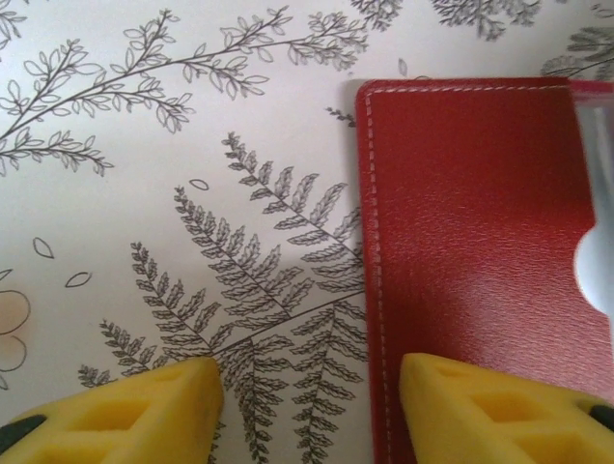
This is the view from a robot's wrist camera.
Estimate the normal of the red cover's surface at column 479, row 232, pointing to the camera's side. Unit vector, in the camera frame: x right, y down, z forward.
[0.02, -0.10, -1.00]
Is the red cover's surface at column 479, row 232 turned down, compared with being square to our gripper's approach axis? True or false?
false
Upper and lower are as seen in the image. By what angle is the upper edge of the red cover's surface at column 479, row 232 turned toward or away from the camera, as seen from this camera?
6° away
